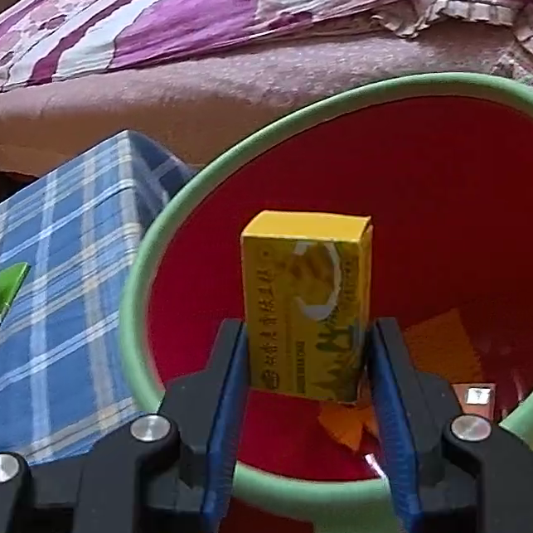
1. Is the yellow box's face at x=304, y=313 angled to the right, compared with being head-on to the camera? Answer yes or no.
No
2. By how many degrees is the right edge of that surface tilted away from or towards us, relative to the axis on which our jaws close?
12° towards
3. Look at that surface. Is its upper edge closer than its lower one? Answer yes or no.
Yes
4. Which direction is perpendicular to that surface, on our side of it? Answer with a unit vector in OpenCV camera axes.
(-0.28, 0.30, -0.91)
